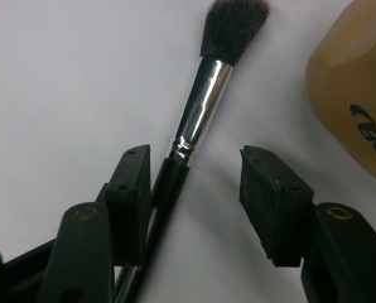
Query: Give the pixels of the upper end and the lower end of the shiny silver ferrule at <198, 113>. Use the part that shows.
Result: <219, 60> and <178, 163>
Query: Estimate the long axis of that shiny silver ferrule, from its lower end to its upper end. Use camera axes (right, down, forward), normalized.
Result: x=0.36, y=-0.93, z=0.03
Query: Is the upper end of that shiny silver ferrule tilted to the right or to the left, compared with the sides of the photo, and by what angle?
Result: 21° right
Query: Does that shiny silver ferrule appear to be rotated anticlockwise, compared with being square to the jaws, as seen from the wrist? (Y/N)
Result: N
